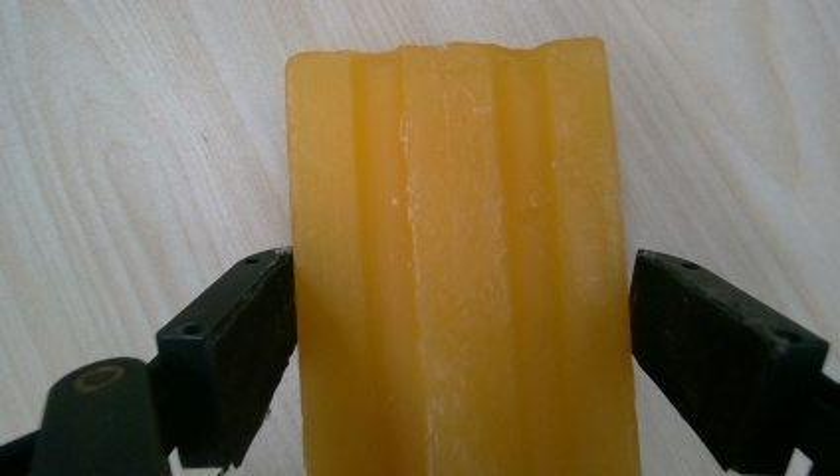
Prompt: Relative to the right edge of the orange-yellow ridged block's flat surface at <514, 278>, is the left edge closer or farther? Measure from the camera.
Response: closer

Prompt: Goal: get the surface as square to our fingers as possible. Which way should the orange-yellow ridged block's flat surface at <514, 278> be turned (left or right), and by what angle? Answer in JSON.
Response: {"turn": "left", "degrees": 4}

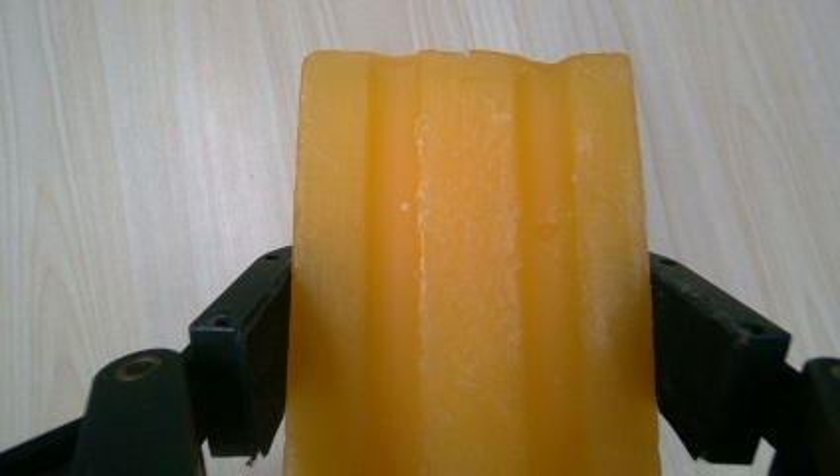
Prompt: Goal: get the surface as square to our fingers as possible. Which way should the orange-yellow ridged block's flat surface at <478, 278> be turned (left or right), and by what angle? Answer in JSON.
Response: {"turn": "right", "degrees": 2}

